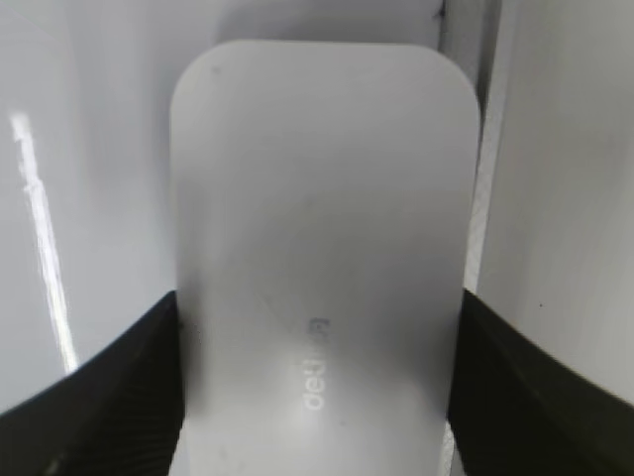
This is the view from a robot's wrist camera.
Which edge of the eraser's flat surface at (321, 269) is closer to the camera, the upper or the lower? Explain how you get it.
Normal (right, down, forward): x=-0.02, y=0.24, z=-0.97
Result: upper
